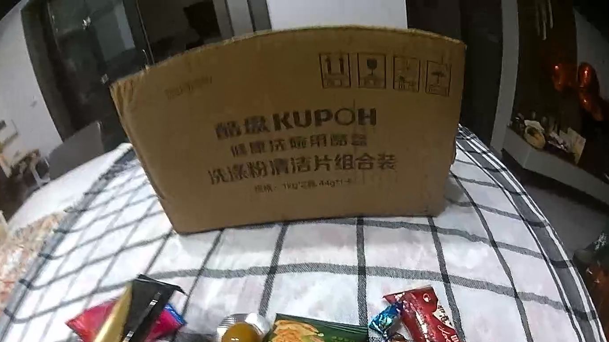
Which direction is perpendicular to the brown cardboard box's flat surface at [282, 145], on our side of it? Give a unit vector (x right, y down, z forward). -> (0.01, 0.49, -0.87)
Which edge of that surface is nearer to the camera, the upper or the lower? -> the upper edge
